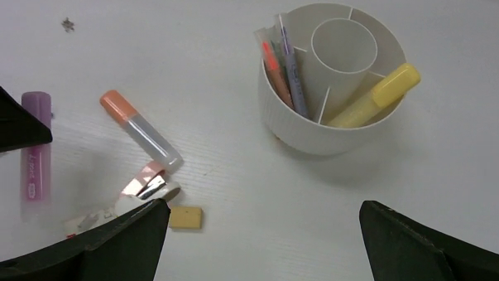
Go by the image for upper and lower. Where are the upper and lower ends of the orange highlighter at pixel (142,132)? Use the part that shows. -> (105,93) and (176,168)
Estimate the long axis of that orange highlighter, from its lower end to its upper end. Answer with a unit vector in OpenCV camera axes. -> x=-0.70, y=-0.71, z=0.12
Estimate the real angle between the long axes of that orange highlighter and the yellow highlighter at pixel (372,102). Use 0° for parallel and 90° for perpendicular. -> 84°
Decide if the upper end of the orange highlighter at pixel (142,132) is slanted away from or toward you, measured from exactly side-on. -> Away
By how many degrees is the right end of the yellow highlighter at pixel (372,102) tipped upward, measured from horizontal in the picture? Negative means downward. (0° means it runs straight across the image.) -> 38
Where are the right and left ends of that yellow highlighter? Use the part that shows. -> (415,69) and (333,132)
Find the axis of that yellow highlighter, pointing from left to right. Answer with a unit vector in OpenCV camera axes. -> x=0.66, y=-0.59, z=-0.46
